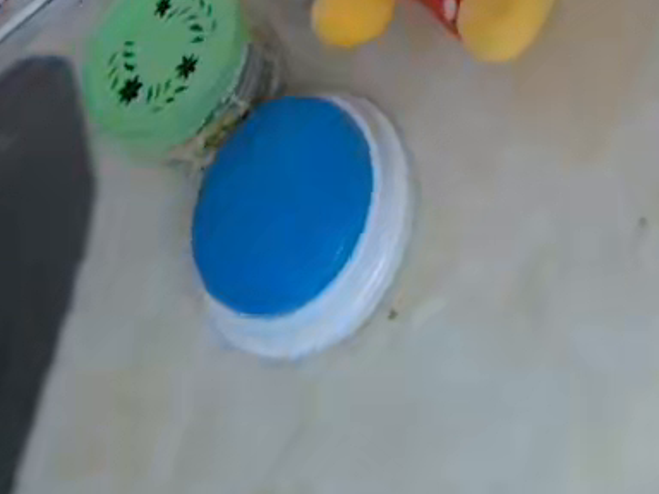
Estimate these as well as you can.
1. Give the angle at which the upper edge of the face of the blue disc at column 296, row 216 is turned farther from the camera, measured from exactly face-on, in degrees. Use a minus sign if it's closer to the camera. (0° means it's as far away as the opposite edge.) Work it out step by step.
Normal (right, down, forward): x=-0.35, y=-0.19, z=-0.92
Result: 13
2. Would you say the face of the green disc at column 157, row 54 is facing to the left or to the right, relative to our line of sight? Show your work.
Normal (right, down, forward): x=-0.43, y=-0.23, z=-0.87
Result: Left.
